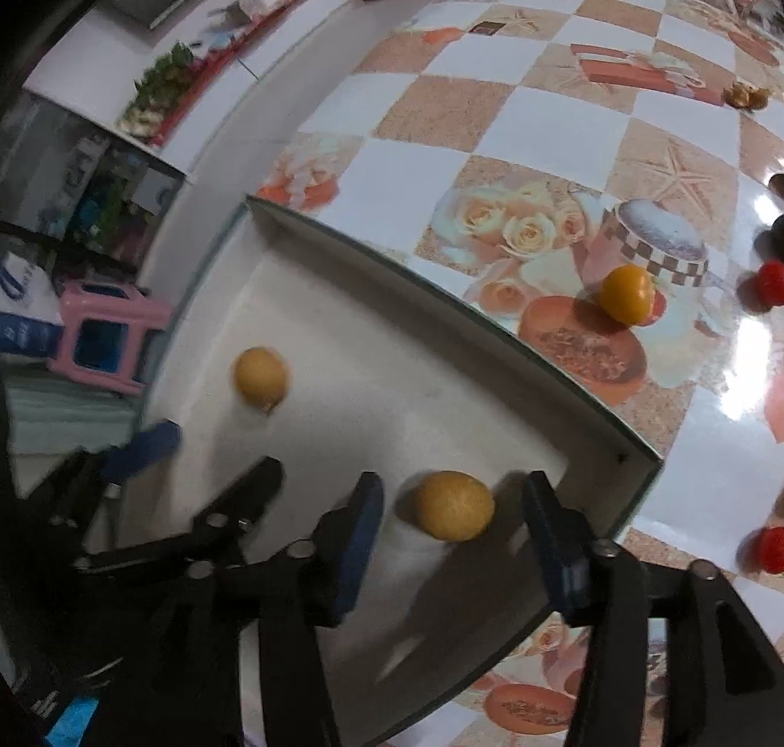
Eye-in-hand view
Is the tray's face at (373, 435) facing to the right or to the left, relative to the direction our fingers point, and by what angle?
to the left by 13°

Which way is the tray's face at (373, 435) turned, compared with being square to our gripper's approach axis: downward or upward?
upward

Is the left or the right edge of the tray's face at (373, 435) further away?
the left edge

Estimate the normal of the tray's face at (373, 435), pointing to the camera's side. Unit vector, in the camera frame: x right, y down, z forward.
x=-0.38, y=-0.14, z=-0.92

